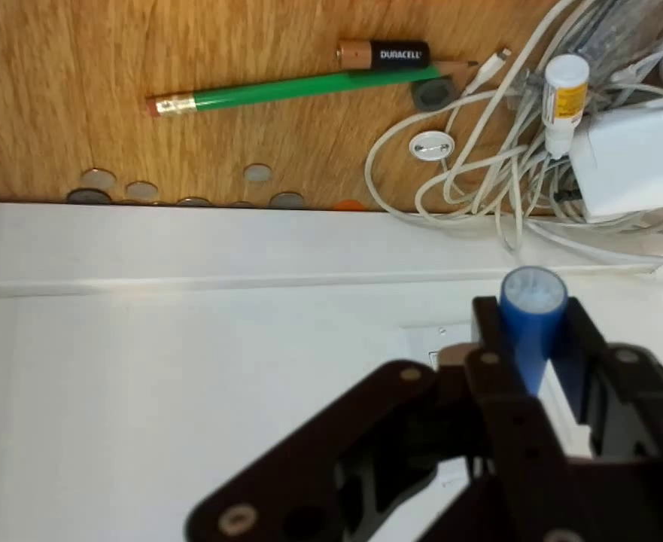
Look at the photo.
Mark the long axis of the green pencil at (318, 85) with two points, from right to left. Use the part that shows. (477, 66) and (146, 107)
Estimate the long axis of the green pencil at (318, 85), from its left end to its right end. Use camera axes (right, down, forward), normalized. x=0.98, y=-0.18, z=0.00
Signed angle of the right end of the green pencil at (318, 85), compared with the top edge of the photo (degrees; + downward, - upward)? -7
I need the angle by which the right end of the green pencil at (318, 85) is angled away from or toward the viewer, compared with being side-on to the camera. away by 2°
